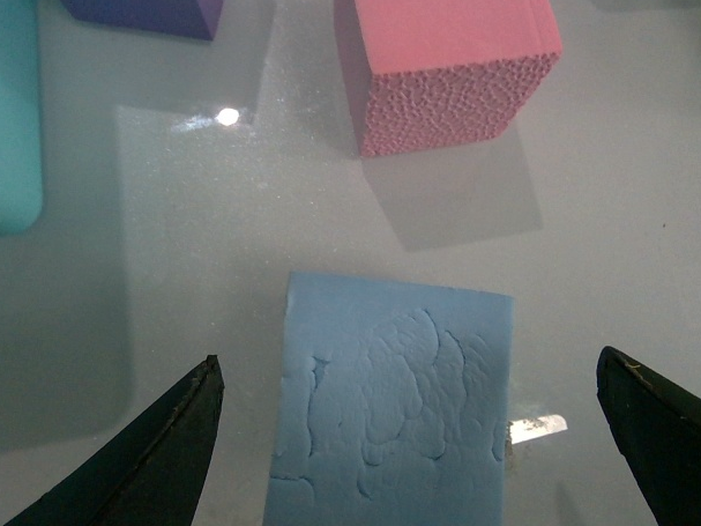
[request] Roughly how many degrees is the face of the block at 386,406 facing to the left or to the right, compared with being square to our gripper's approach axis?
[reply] Right by 3 deg
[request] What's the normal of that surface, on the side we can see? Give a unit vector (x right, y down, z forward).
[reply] (0.05, -0.20, -0.98)
